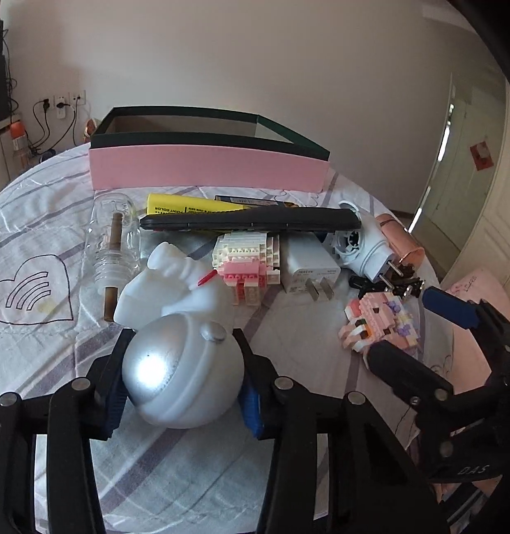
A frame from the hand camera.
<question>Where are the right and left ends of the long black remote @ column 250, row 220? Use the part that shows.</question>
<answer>column 360, row 220 and column 139, row 226</answer>
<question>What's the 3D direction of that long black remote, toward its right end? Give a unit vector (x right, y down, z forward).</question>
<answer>(1.00, -0.01, 0.02)</answer>
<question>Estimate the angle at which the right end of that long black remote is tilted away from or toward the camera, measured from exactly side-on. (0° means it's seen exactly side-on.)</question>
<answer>Away from the camera by 1°</answer>
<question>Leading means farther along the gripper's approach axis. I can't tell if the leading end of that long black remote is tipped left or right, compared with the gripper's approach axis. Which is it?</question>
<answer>Left</answer>
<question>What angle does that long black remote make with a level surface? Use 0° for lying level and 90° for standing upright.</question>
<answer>14°</answer>
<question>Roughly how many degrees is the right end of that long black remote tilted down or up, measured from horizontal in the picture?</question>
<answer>Up by 2°</answer>
